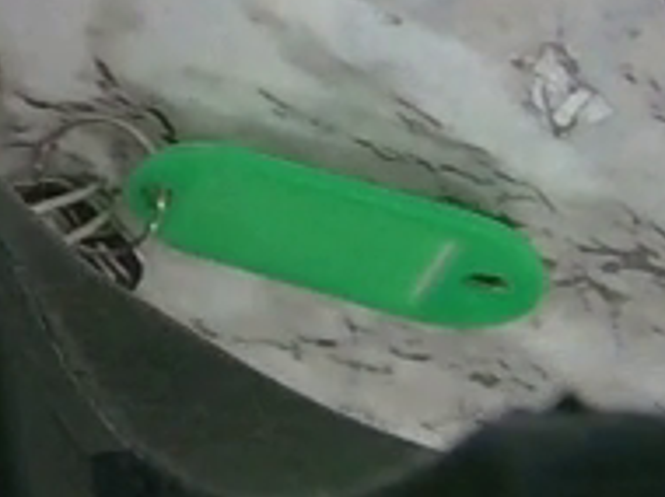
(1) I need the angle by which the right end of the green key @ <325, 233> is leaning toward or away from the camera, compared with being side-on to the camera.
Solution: Away by 7 degrees
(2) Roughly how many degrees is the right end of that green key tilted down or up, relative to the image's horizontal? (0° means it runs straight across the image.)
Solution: Down by 16 degrees
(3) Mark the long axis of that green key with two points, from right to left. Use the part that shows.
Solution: <545, 296> and <126, 176>
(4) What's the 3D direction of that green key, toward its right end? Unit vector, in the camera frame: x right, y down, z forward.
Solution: x=0.95, y=0.27, z=0.13
